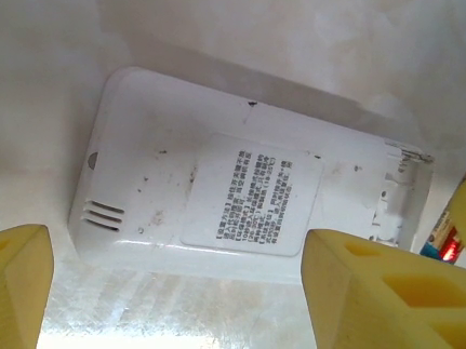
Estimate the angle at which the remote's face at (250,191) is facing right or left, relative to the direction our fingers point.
right by 24 degrees
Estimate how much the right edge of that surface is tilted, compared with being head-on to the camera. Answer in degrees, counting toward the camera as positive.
-33
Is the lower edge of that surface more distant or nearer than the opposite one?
more distant
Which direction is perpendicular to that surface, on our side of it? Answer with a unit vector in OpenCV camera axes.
x=0.50, y=0.23, z=-0.84
